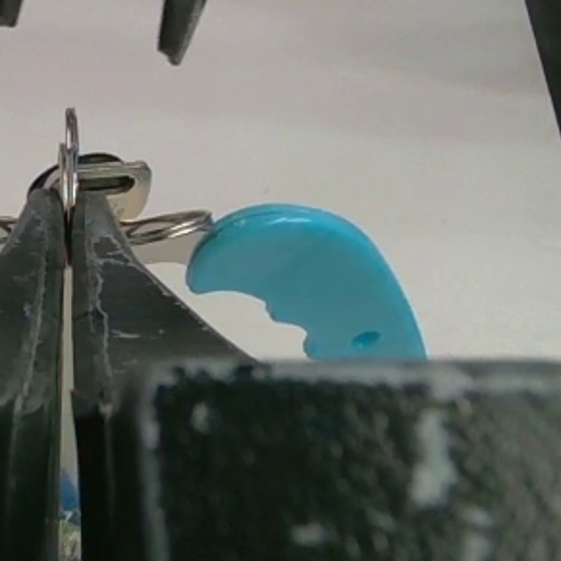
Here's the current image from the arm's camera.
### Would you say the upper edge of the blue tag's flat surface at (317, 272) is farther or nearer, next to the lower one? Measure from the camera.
Nearer.

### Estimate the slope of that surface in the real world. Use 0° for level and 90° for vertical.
84 degrees.

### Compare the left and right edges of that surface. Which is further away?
The right edge.

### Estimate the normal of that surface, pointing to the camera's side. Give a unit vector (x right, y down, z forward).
(0.33, 0.72, -0.61)

